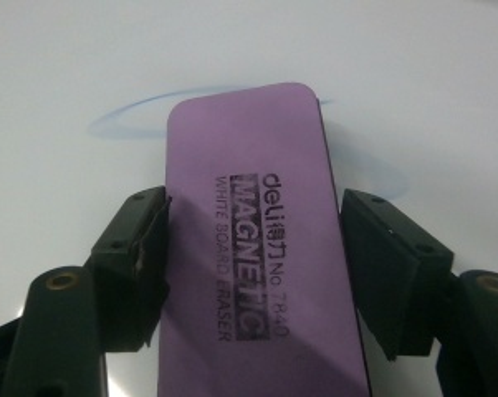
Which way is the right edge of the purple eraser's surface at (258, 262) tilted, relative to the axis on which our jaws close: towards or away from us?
Towards.
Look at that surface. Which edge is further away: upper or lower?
Upper.
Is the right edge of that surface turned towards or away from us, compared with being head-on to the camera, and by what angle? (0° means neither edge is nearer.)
Towards by 5 degrees.
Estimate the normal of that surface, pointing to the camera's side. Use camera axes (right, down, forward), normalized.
[-0.12, -0.35, -0.93]
